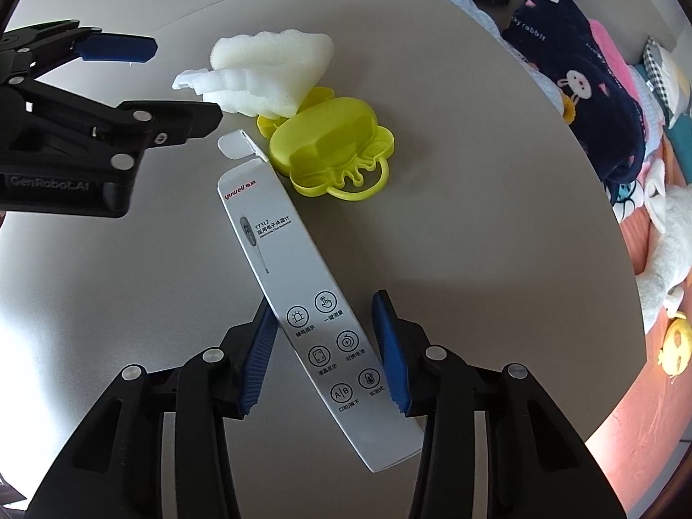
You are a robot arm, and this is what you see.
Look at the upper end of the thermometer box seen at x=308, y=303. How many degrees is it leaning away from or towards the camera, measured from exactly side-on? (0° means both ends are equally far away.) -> 5 degrees away
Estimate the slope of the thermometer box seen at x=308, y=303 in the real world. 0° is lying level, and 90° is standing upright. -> 0 degrees
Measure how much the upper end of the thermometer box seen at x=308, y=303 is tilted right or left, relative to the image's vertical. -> 28 degrees left
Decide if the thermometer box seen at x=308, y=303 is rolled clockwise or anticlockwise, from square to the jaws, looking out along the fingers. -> anticlockwise
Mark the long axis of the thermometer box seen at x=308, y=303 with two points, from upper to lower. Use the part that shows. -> x=228, y=134 and x=400, y=462
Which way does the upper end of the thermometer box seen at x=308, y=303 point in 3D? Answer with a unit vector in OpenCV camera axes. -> (-0.48, -0.87, 0.13)
